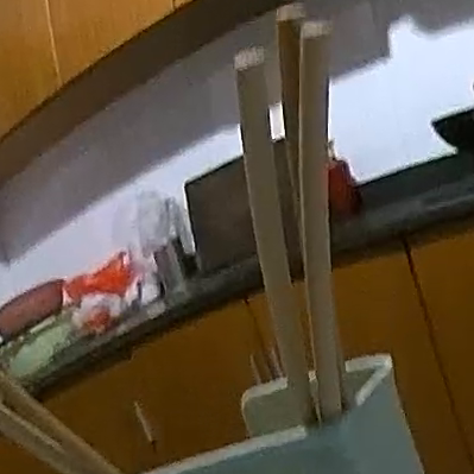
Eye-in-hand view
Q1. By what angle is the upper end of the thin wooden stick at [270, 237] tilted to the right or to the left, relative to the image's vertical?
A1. To the left by 9°.

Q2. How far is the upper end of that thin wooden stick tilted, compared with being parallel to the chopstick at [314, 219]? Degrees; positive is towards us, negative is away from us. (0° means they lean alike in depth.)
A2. -4

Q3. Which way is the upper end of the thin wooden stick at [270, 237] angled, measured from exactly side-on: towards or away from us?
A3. Towards us.

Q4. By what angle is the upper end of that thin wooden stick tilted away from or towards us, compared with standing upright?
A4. Towards us by 26°.

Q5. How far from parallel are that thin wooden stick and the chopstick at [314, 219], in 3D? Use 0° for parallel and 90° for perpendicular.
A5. 4°.

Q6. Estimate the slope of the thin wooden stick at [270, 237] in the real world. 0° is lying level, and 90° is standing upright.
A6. 63°.

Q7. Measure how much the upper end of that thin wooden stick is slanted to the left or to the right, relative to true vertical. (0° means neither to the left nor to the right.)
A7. To the right by 7°.

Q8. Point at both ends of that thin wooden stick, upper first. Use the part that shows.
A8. [250, 49] and [308, 424]

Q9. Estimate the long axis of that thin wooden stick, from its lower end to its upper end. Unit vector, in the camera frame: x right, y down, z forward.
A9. x=-0.21, y=-0.88, z=-0.43

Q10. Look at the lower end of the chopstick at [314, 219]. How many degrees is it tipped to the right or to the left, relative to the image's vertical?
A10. To the right by 3°.

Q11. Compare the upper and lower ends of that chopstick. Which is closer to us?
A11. The upper end.

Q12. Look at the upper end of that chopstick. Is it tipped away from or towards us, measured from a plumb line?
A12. Towards us.

